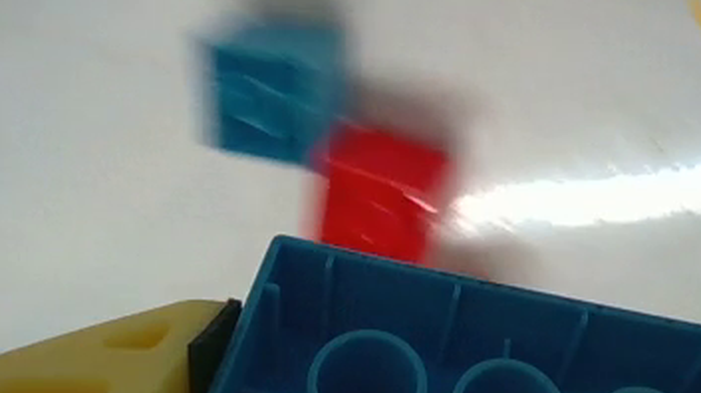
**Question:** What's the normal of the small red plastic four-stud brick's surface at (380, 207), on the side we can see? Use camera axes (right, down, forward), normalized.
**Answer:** x=-0.42, y=0.44, z=-0.79

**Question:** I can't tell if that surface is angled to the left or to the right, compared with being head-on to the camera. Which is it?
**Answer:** Left

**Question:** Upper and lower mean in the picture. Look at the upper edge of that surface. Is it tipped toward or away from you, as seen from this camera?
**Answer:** Toward

